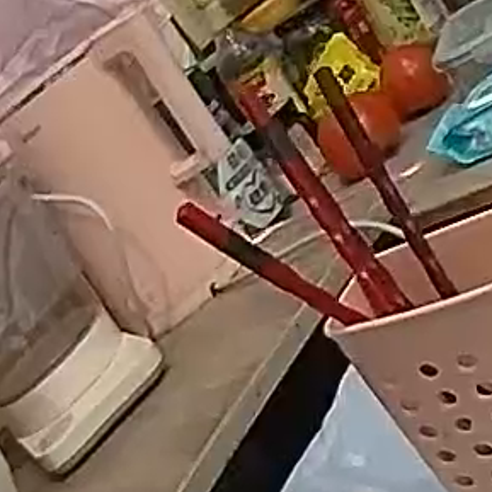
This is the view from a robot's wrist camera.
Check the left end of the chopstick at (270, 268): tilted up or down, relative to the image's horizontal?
Up
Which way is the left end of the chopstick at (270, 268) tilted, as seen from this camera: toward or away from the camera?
Toward
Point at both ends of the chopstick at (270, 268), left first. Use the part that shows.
(178, 207) and (364, 327)
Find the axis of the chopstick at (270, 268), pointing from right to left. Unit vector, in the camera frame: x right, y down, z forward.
[-0.82, -0.50, -0.28]
